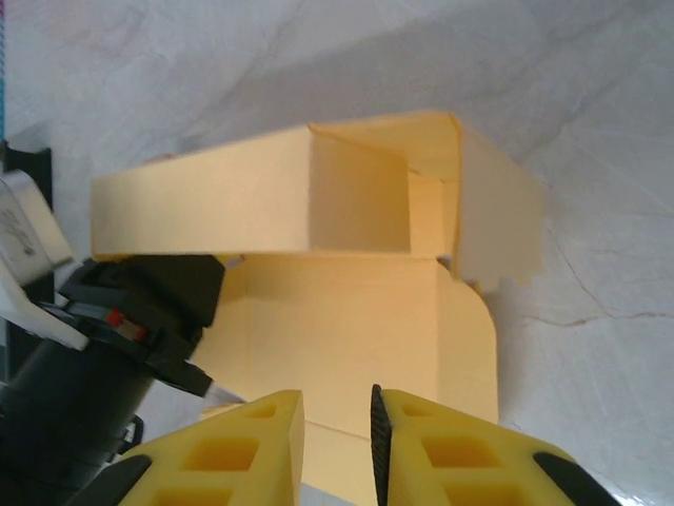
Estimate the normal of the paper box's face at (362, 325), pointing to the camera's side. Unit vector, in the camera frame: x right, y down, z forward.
x=-0.56, y=0.00, z=-0.83
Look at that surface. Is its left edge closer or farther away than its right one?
Farther away.
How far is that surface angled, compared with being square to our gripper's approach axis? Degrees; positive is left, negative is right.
37
